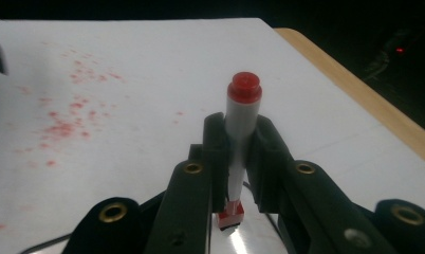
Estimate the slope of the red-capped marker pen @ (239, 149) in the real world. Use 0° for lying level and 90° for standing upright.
75 degrees
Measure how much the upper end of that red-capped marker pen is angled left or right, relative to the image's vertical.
4 degrees right
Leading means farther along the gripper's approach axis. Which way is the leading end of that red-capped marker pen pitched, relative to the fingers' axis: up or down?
down
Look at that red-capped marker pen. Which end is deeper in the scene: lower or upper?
the lower end
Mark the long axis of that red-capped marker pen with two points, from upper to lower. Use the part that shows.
(244, 72) and (233, 231)
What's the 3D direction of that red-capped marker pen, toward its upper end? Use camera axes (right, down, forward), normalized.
[-0.02, -0.78, -0.62]
